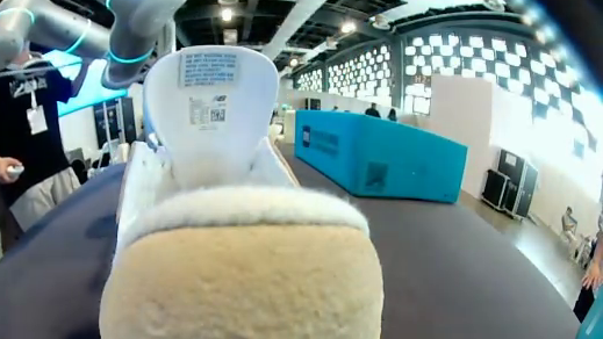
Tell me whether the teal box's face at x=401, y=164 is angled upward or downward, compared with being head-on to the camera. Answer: down
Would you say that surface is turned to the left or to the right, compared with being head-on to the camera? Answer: right
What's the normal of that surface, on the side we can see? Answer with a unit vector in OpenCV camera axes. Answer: x=0.31, y=0.24, z=-0.92
